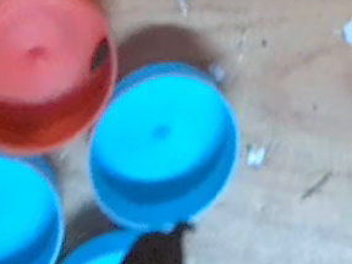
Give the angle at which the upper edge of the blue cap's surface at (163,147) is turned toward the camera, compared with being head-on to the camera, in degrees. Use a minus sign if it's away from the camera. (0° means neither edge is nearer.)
32

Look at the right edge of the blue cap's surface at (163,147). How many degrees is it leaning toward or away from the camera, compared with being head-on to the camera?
4 deg away from the camera

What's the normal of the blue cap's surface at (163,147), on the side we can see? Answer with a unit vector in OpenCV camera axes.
(0.07, 0.52, -0.85)

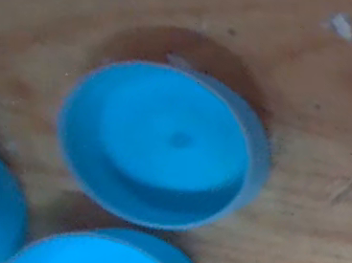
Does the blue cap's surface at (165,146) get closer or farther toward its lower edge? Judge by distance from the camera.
farther

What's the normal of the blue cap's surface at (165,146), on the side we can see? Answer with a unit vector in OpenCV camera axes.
(-0.40, 0.22, -0.89)

